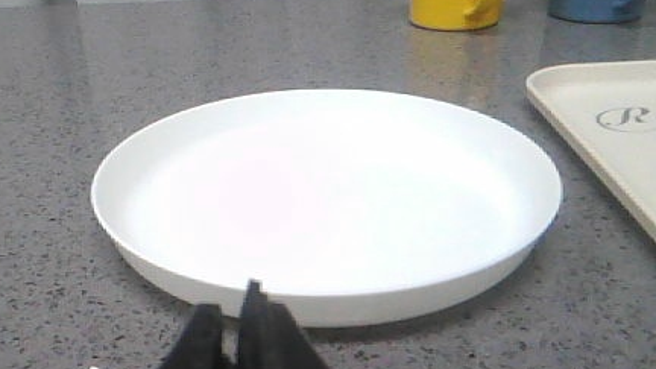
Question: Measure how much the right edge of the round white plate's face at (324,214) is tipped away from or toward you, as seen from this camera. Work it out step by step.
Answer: Normal (right, down, forward): [0.00, -0.89, -0.45]
Result: 0 degrees.

